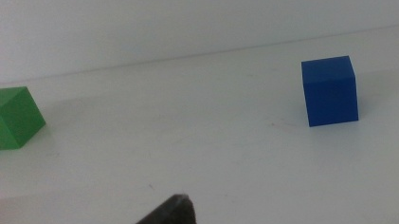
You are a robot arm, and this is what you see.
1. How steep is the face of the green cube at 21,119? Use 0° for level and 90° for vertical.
86°.
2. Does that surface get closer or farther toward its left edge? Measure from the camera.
Closer.
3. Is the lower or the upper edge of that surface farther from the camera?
The upper edge.
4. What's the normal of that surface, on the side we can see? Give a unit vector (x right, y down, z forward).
(0.92, -0.13, -0.38)
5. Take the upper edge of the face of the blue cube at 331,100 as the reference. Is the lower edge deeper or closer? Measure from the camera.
Deeper.
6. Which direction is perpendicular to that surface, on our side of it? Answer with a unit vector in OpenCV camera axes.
(-0.13, 0.58, -0.80)
